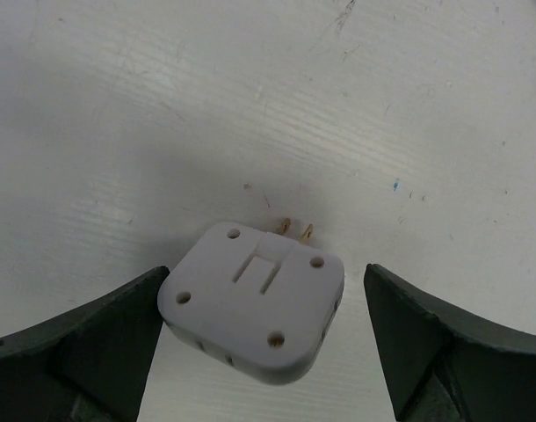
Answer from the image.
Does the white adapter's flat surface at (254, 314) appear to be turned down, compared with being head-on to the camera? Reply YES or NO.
NO
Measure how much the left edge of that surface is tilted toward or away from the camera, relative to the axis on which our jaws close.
5 degrees away
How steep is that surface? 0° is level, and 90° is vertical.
64 degrees
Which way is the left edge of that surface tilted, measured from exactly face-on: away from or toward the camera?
away
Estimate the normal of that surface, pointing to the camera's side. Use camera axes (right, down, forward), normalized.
[-0.11, -0.77, -0.63]
